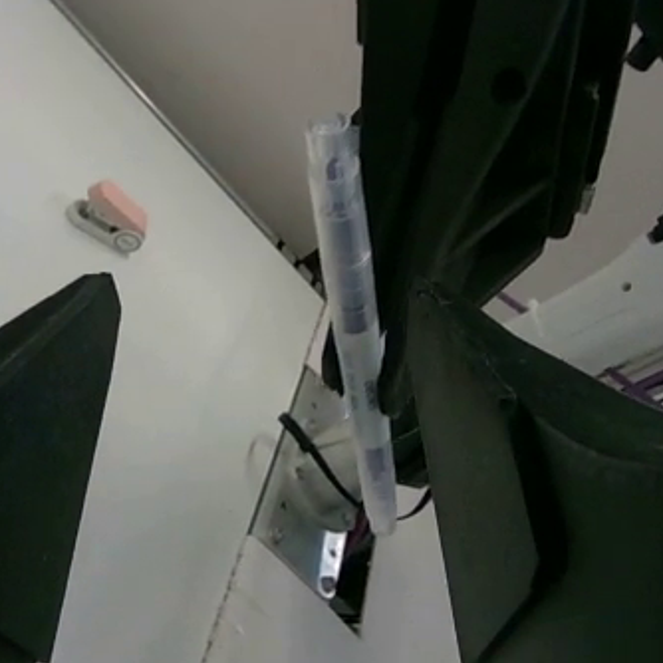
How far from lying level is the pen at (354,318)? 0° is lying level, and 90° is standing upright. 35 degrees
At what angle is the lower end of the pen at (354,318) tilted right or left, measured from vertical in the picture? Right by 8 degrees
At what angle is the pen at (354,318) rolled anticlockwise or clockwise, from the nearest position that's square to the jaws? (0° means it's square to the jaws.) Anticlockwise by 8 degrees
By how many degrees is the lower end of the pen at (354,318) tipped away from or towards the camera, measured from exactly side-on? Away by 50 degrees
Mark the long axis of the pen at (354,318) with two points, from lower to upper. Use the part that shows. (384,535) and (327,118)
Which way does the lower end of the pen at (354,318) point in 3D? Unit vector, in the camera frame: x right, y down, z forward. x=0.11, y=0.68, z=0.73
